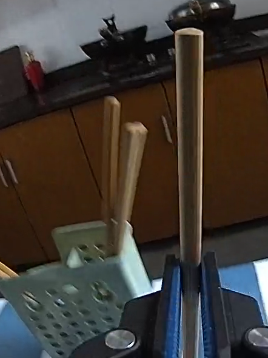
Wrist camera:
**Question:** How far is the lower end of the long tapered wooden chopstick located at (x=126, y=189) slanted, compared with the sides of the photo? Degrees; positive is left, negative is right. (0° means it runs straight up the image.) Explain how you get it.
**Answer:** Ends: lower (x=117, y=256); upper (x=137, y=122)
Result: 9

